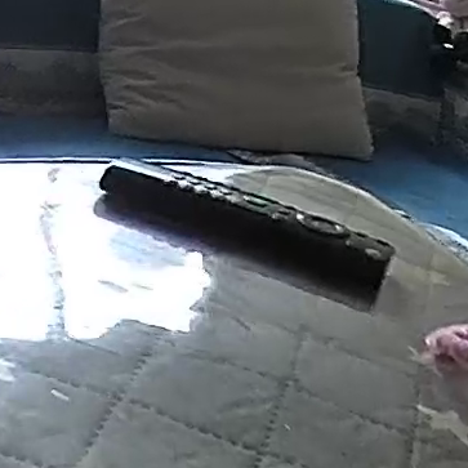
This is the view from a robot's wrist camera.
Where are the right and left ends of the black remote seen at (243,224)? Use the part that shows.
(385,277) and (99,178)
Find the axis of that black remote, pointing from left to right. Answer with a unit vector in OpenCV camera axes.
x=0.93, y=0.32, z=-0.16
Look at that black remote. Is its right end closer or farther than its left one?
closer
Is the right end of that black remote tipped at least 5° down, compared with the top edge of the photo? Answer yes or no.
yes
